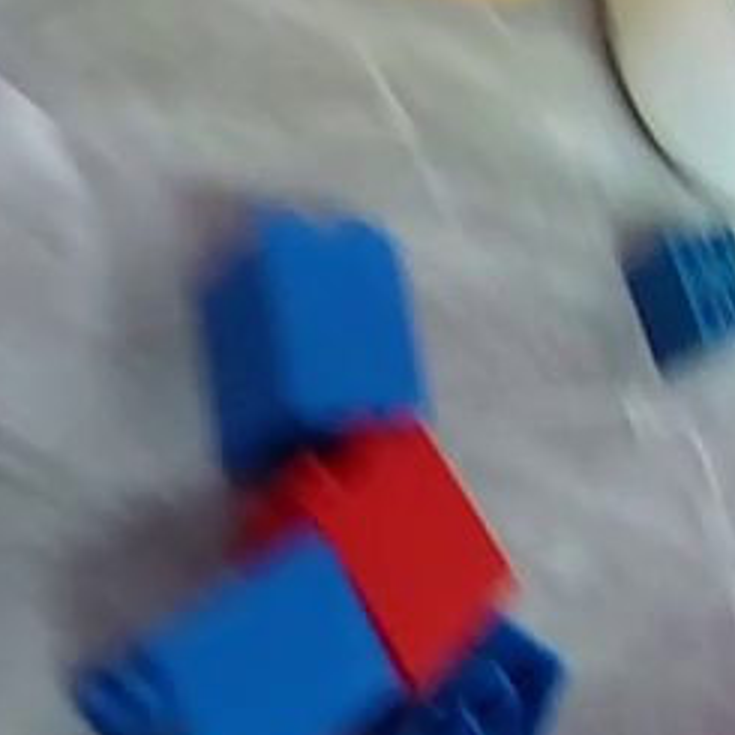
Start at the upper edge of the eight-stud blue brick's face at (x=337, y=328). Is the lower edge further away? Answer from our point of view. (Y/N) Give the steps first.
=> Normal (right, down, forward): [0.53, -0.35, -0.77]
Result: N
